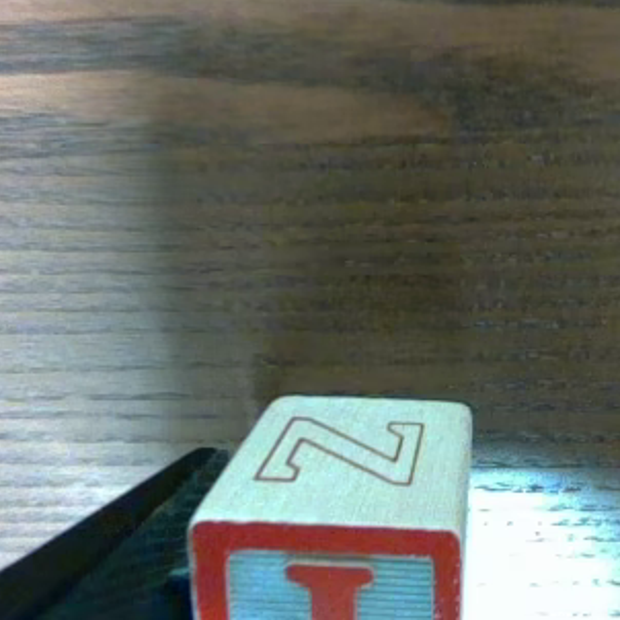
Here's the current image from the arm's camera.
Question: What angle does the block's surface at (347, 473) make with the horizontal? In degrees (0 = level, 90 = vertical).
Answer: 86 deg.

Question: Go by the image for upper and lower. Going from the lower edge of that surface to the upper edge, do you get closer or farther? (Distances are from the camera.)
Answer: Farther.

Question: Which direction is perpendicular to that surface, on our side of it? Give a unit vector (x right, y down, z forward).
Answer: x=-0.03, y=-0.93, z=-0.37

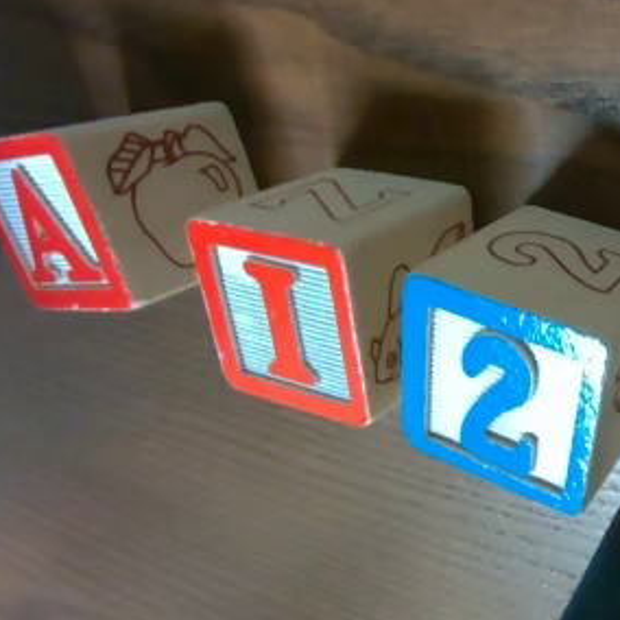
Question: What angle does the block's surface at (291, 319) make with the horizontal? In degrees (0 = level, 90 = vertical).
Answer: 1 deg.

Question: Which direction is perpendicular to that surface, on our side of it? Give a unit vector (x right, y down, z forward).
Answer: x=-0.68, y=0.41, z=-0.60

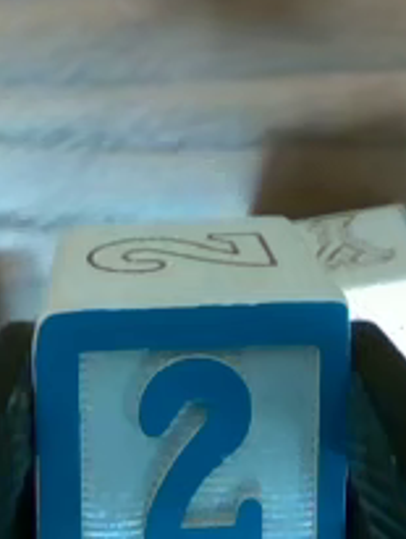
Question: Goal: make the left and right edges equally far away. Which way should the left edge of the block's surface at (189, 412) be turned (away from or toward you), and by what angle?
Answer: Turn it 5 deg away from me.

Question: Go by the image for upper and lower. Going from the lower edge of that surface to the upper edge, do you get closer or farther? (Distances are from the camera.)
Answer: Closer.

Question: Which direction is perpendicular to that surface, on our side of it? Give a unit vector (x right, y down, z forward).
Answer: x=0.09, y=0.29, z=-0.95

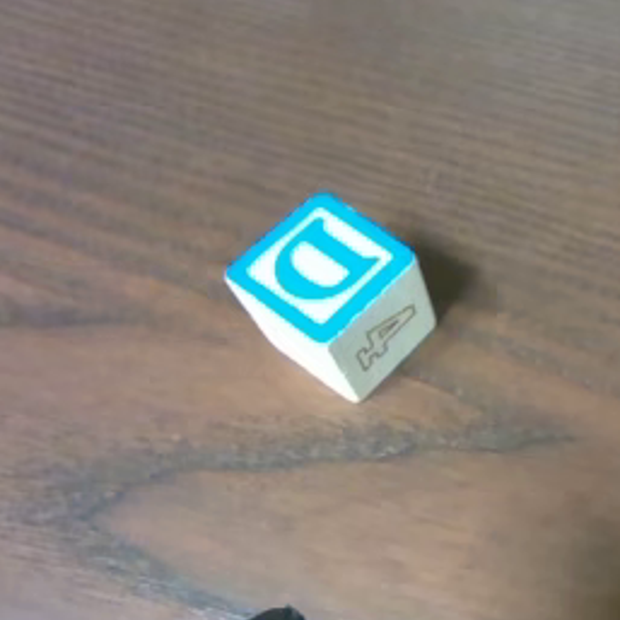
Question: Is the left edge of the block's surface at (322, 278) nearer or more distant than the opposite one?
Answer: More distant.

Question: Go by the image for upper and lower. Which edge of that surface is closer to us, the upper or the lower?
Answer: The lower edge.

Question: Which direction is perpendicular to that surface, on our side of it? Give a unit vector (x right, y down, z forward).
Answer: x=-0.26, y=-0.52, z=-0.82

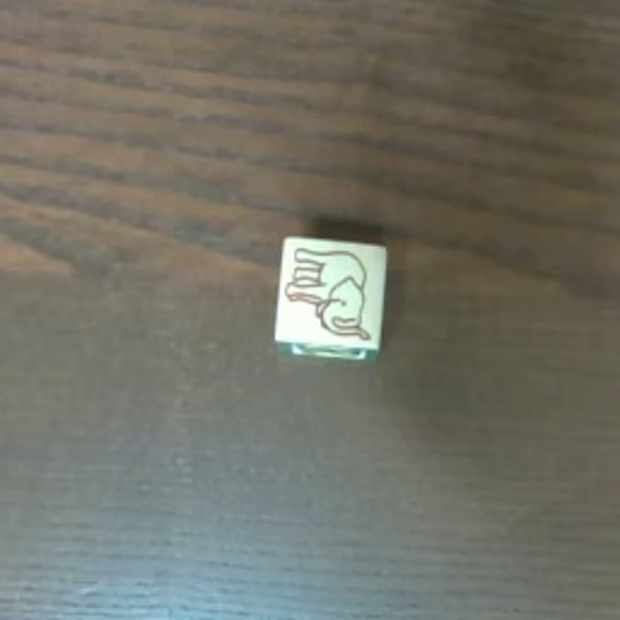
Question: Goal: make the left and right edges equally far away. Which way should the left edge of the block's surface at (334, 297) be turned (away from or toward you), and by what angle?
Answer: Turn it 1 deg toward me.

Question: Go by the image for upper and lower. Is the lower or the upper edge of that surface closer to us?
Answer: The lower edge.

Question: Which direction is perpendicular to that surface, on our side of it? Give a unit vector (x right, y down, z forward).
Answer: x=-0.05, y=-0.16, z=-0.98

